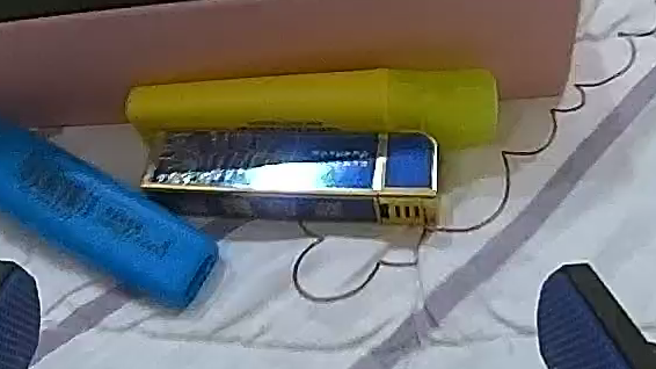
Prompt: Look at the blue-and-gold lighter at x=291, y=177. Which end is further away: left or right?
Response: Left

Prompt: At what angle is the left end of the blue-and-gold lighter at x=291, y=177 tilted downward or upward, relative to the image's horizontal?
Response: 0 degrees

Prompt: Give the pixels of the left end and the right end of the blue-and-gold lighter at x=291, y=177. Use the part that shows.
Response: x=141, y=175 and x=440, y=176

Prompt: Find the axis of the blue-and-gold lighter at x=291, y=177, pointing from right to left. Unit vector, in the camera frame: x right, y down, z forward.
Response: x=-0.98, y=0.00, z=0.18

